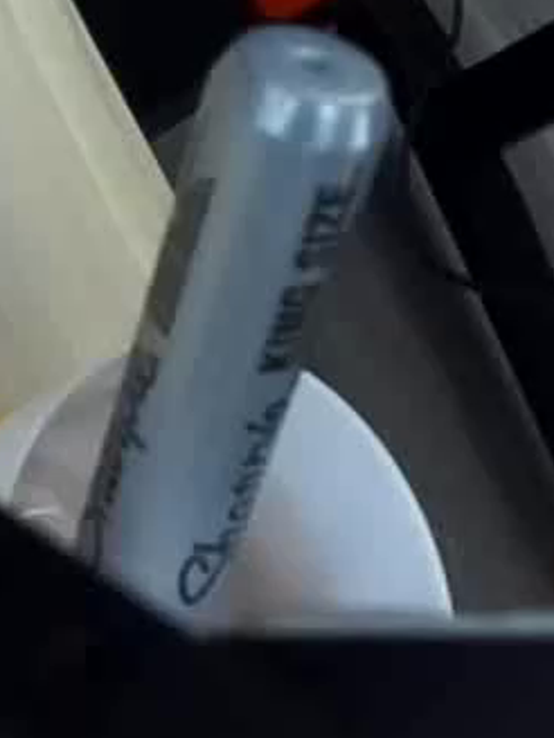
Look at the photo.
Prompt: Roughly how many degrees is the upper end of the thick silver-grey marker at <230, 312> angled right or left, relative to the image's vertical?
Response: right by 17 degrees

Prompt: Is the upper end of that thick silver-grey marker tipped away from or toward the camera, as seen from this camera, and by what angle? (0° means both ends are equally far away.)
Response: toward by 35 degrees

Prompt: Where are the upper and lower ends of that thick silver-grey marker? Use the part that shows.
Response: <315, 31> and <143, 602>

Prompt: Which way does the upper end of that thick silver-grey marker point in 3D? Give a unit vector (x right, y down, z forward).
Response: (0.26, -0.78, -0.57)

